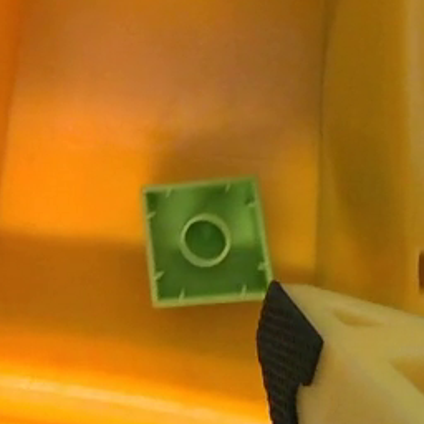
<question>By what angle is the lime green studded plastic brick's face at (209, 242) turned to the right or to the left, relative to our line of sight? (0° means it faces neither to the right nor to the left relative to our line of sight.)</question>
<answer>To the right by 4°.</answer>
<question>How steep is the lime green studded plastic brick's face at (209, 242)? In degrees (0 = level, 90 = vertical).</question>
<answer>3°.</answer>
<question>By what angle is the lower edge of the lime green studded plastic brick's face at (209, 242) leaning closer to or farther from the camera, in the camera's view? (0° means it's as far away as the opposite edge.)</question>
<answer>Farther from the camera by 2°.</answer>
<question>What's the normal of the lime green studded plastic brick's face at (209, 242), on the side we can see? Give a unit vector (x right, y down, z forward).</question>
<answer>x=0.08, y=0.00, z=-1.00</answer>
